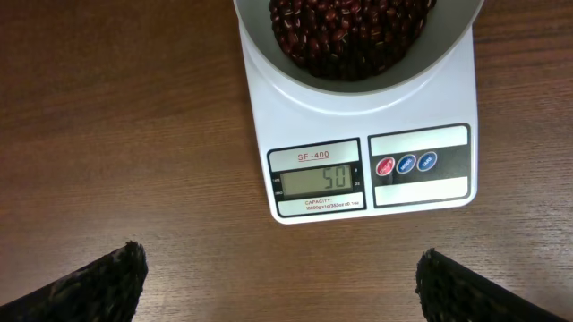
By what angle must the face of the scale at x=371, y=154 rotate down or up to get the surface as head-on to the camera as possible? Turn it up by 13 degrees.
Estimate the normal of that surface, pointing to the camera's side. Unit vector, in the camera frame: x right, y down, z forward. x=-0.11, y=0.25, z=-0.96
